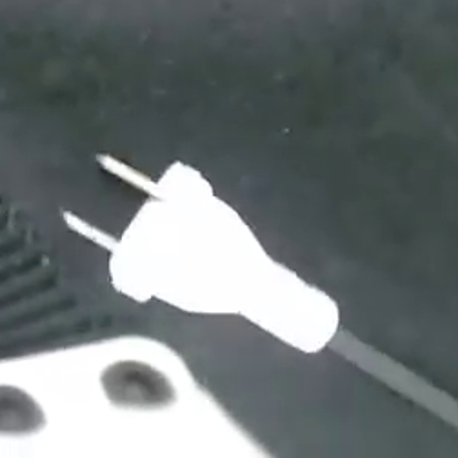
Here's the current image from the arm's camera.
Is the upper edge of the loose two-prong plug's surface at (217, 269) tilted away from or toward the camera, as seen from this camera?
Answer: Toward
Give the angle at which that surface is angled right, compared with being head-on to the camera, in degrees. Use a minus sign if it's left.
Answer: 13
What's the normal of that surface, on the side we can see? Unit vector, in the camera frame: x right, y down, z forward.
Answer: [0.21, 0.40, -0.89]
